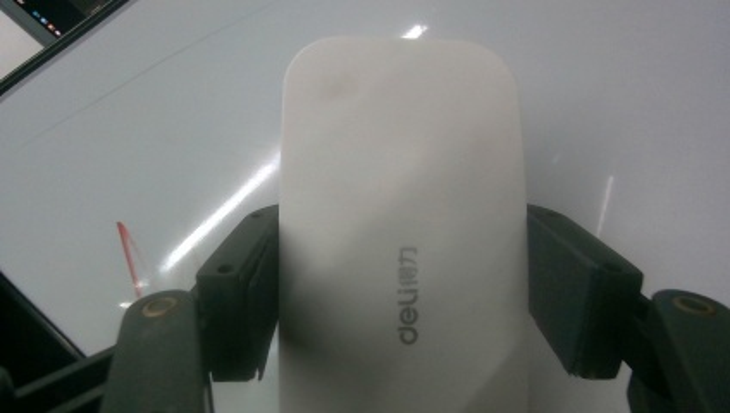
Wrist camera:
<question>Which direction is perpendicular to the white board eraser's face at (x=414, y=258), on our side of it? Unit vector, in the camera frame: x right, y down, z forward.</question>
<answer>(0.06, -0.12, -0.99)</answer>
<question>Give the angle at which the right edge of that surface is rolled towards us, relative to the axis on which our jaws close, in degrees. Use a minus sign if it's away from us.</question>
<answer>-3</answer>
